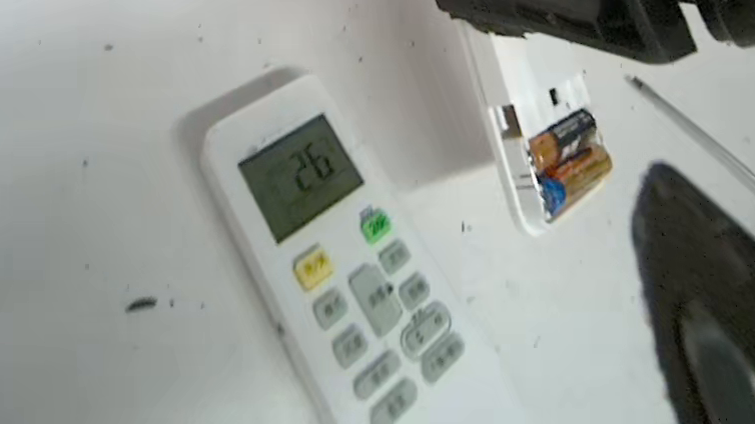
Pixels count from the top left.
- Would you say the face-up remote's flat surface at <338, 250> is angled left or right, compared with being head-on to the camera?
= right
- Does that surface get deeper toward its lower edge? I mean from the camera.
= nope
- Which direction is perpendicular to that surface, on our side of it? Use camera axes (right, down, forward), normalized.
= [0.34, -0.36, -0.87]
